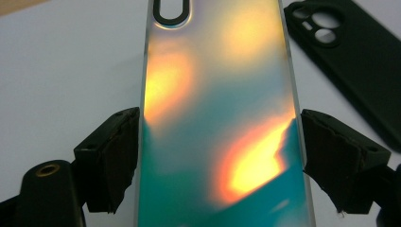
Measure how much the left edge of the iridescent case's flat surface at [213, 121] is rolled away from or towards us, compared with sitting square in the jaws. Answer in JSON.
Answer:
{"direction": "none", "degrees": 0}
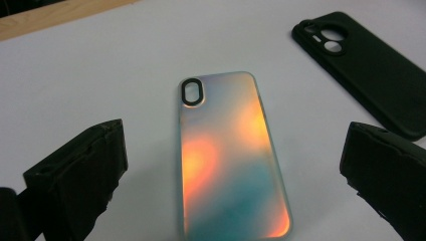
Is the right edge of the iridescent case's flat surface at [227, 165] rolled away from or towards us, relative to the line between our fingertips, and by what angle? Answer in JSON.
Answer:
{"direction": "towards", "degrees": 1}
